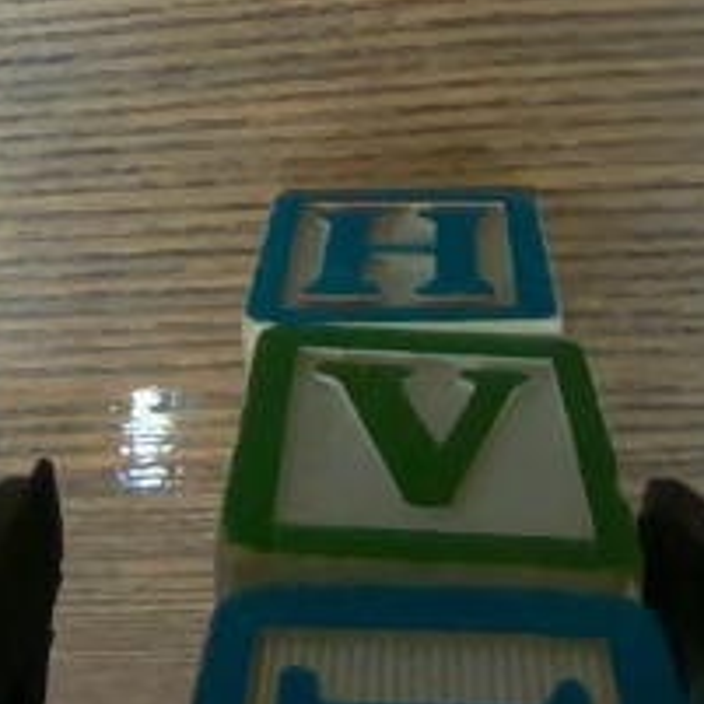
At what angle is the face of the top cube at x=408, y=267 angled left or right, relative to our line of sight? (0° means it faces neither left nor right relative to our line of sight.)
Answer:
0 degrees
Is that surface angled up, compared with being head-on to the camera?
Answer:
yes
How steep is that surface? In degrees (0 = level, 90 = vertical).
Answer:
88 degrees
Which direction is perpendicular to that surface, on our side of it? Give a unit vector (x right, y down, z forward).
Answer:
(-0.02, -0.83, -0.56)
